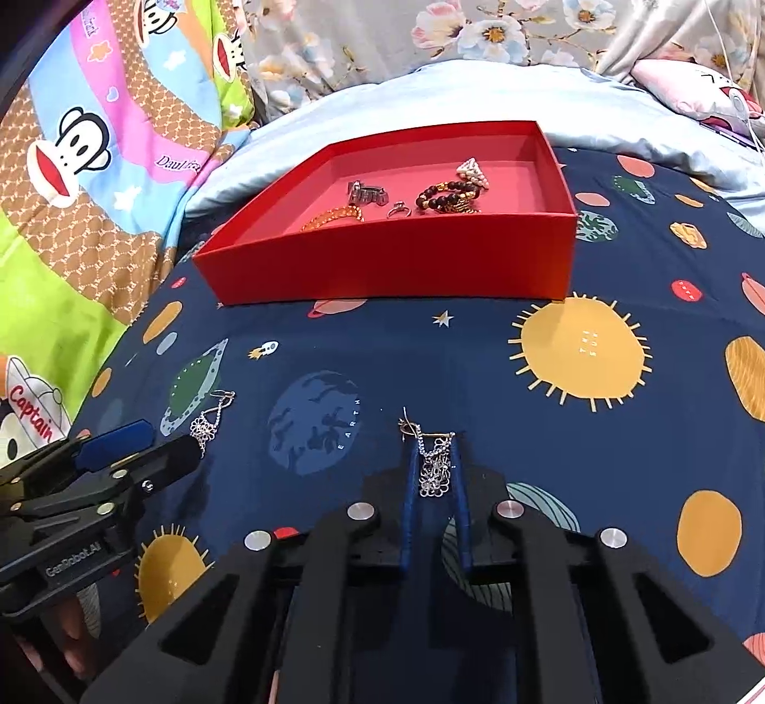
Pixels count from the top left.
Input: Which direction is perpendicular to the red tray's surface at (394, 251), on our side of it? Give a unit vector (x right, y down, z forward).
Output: (-0.26, 0.79, -0.56)
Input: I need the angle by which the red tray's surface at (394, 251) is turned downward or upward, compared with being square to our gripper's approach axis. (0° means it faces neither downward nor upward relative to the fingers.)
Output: Down by 40 deg.
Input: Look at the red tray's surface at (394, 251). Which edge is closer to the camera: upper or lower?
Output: Upper.
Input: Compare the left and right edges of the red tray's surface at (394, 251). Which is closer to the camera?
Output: Right.
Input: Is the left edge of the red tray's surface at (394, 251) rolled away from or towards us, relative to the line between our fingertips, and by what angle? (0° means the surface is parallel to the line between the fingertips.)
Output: Away by 10 deg.
